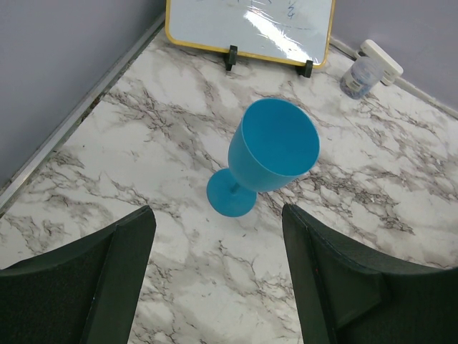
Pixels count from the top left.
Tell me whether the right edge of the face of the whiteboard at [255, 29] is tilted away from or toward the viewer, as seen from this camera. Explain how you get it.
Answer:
Normal (right, down, forward): [0.25, 0.16, -0.95]
Result: away
